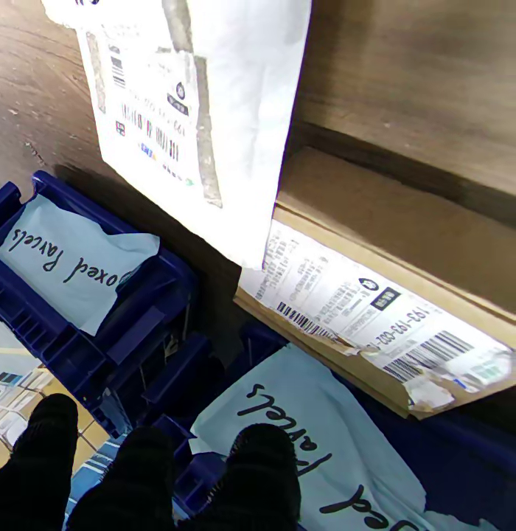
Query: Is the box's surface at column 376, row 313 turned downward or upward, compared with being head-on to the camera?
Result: Down.
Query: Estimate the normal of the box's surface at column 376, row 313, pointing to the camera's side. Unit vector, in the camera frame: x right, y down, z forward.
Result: (-0.57, 0.65, -0.51)
